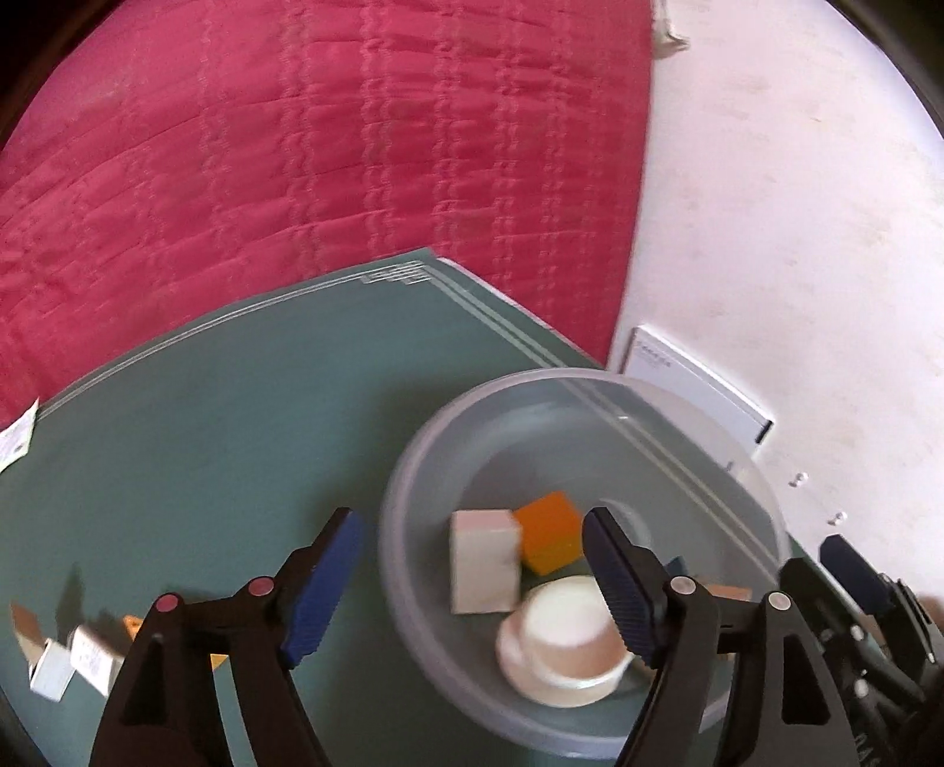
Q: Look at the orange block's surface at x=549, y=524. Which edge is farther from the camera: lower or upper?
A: The upper edge.
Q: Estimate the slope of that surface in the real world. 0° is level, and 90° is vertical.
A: 12°.
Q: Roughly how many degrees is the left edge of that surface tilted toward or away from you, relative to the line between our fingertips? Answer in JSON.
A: {"direction": "away", "degrees": 7}
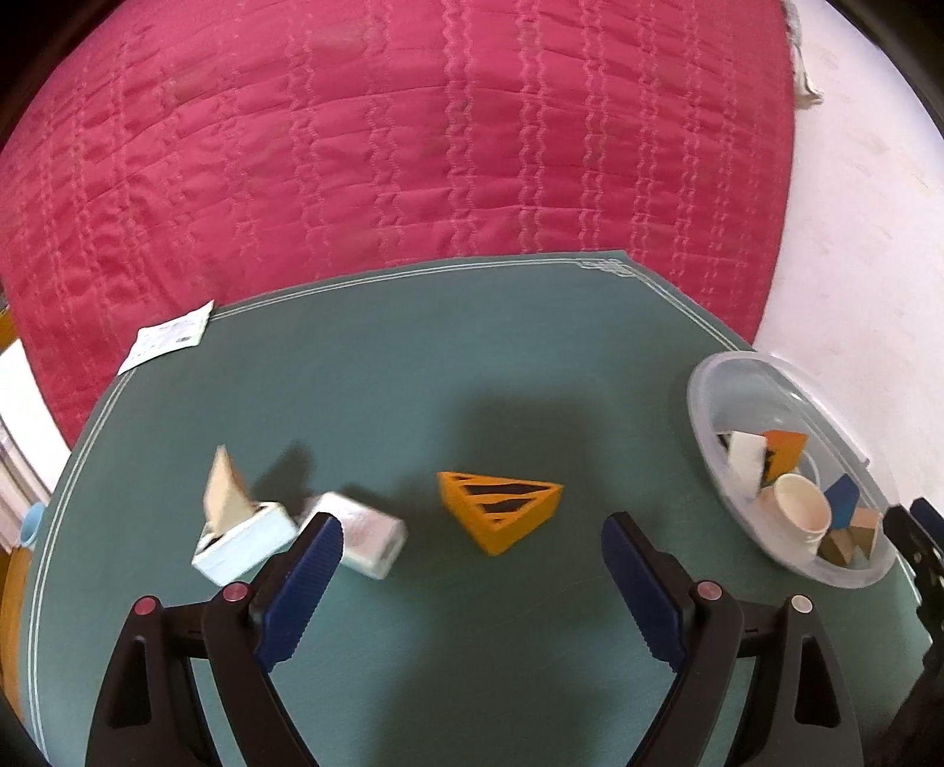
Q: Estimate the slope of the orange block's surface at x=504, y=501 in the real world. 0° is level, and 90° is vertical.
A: 1°.
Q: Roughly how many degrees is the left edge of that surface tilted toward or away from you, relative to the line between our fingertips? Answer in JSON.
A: {"direction": "none", "degrees": 0}
